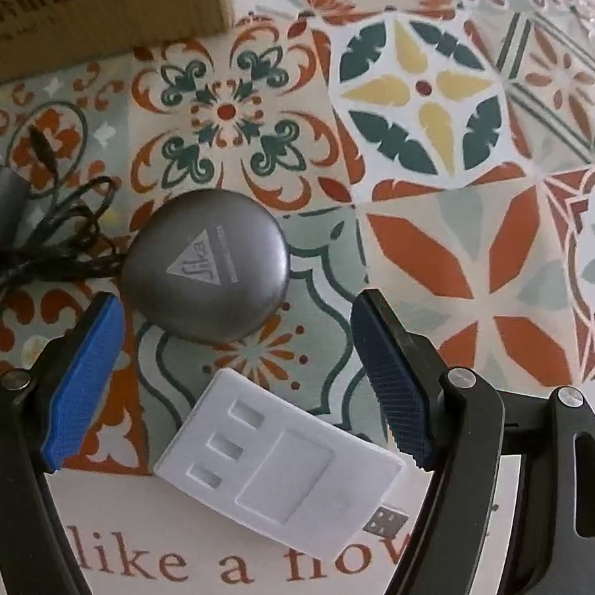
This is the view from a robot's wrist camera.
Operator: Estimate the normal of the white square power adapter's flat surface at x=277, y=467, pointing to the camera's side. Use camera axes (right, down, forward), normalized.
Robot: (0.02, -0.07, -1.00)
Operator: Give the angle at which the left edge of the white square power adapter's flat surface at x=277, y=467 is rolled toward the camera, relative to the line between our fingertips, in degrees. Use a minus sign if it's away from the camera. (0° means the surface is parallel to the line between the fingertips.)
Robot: -8
